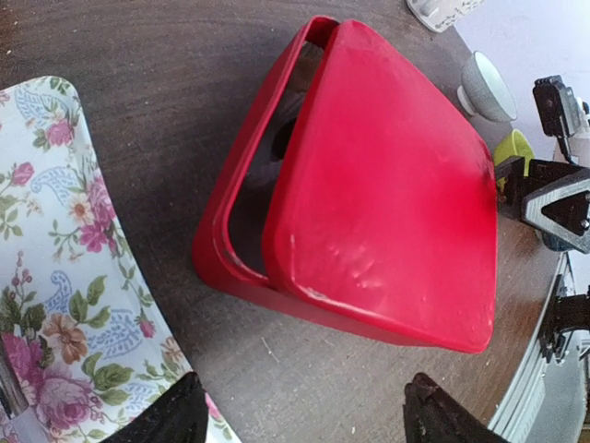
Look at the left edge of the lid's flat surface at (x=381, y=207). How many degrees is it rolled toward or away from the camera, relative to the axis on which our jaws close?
Toward by 32°

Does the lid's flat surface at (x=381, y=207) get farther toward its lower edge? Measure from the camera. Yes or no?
No

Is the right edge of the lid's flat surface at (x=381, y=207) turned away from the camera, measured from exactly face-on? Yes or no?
Yes

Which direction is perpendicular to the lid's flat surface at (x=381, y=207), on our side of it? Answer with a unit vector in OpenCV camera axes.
[0.50, -0.22, -0.84]

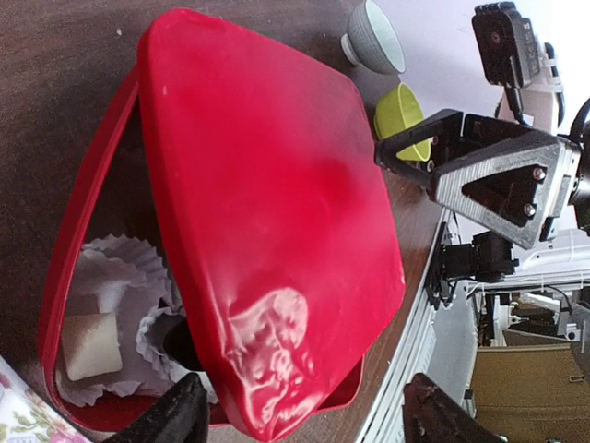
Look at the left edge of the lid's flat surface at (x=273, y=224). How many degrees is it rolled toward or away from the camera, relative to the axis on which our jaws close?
Toward by 51°

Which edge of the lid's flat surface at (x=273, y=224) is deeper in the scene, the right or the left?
Right

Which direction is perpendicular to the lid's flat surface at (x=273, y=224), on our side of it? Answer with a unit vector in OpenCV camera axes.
[0.76, -0.18, -0.63]

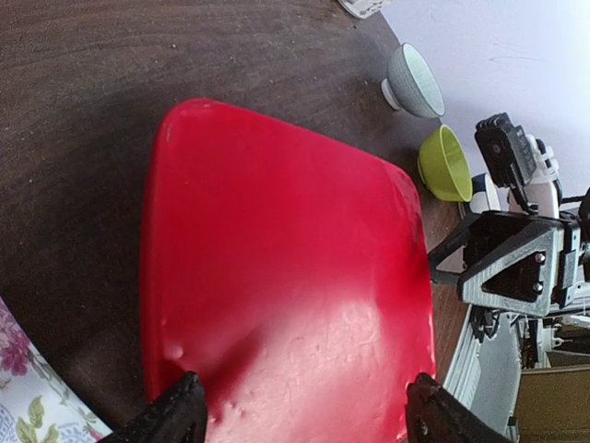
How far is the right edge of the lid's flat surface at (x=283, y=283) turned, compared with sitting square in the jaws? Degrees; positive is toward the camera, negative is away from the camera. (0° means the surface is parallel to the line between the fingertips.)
-38

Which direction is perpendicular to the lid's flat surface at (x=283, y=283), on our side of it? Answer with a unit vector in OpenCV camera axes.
[0.60, -0.23, -0.77]

